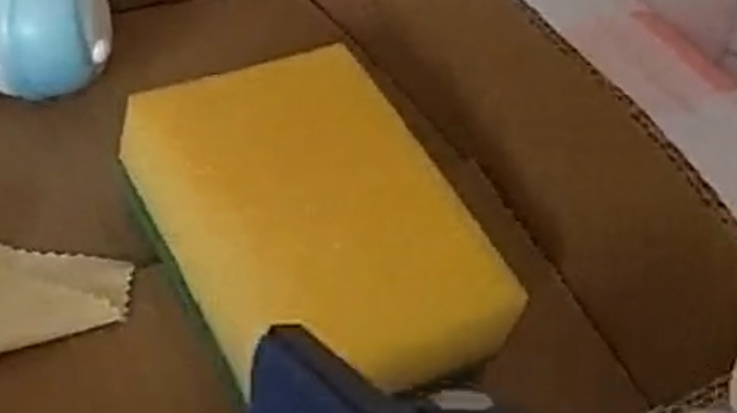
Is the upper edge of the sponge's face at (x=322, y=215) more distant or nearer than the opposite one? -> more distant
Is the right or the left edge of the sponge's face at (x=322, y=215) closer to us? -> left
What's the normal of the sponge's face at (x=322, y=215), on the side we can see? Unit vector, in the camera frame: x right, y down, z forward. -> x=0.21, y=-0.63, z=-0.75
